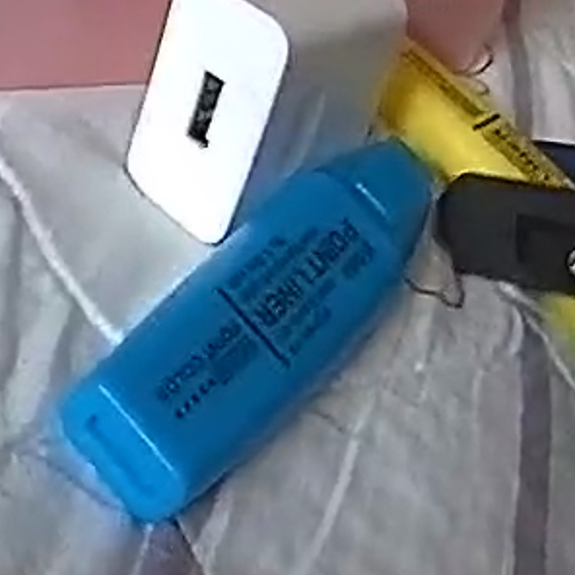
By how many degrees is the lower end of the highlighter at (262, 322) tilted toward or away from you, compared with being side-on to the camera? 55 deg toward me
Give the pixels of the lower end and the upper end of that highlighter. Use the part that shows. (101, 486) and (409, 146)
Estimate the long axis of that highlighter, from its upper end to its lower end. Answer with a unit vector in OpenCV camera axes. [-0.42, 0.41, -0.81]
